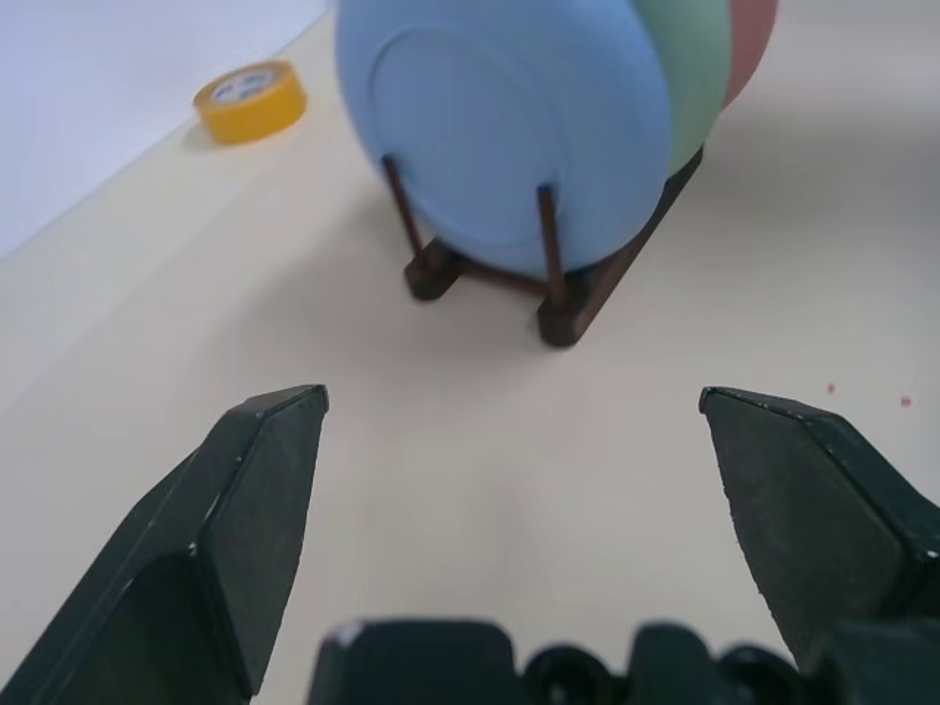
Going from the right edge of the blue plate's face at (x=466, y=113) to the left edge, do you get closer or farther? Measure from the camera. farther
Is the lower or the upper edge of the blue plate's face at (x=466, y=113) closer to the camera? upper
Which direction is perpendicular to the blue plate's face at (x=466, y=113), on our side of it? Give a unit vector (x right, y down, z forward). (-0.53, 0.70, -0.48)
